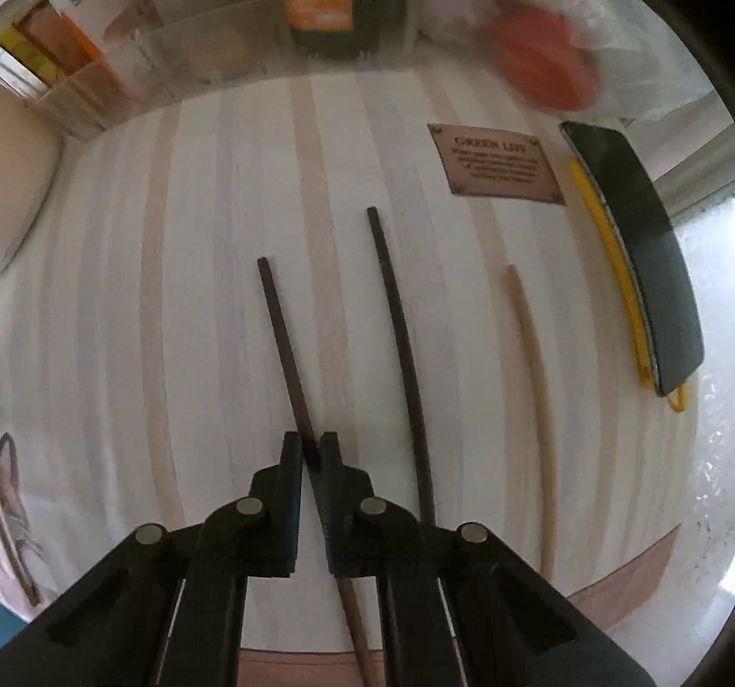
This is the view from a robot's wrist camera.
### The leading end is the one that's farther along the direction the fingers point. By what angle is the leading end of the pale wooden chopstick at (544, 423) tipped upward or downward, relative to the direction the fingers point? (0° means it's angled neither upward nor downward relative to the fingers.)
71 degrees up

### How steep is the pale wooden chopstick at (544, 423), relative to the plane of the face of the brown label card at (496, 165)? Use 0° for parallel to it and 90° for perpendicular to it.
1 degree

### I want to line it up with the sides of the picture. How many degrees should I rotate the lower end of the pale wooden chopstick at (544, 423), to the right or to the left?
Turn it 6 degrees left

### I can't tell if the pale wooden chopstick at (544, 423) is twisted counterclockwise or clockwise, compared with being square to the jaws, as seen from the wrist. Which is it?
CCW

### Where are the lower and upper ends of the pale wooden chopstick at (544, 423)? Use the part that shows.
(544, 583) and (509, 265)

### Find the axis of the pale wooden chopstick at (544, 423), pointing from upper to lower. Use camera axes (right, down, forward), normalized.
x=0.24, y=0.97, z=-0.08

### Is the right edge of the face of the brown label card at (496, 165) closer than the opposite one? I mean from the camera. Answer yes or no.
No

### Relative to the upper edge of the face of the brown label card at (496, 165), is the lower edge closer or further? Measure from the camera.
Closer

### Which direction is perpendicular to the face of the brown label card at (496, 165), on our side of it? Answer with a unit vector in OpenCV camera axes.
x=0.08, y=-0.11, z=-0.99

